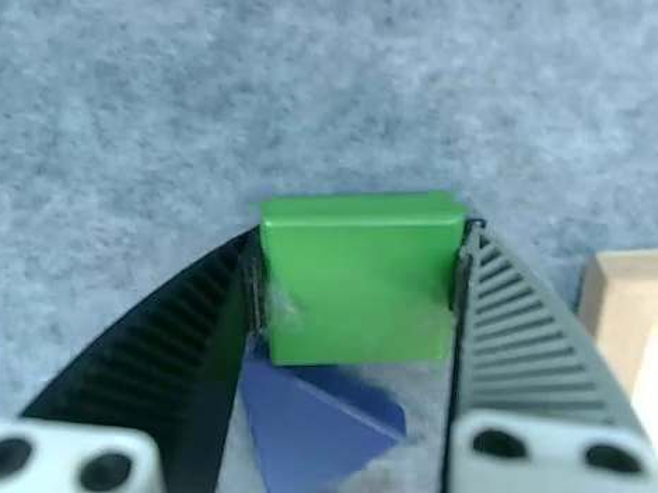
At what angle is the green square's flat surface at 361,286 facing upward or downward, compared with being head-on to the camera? Down by 43 degrees.
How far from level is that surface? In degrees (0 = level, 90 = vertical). 2 degrees.
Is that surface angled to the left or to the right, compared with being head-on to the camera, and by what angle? Right by 5 degrees.
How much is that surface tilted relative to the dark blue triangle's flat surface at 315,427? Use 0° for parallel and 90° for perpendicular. 0 degrees.
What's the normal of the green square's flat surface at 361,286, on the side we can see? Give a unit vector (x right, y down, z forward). x=0.03, y=0.63, z=-0.77
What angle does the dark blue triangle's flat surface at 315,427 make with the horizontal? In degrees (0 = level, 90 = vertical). 2 degrees.
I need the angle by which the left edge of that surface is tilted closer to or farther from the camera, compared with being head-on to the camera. 0 degrees.
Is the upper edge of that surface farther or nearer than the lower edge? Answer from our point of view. Nearer.
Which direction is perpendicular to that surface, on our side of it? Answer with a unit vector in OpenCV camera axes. x=0.03, y=0.63, z=-0.78
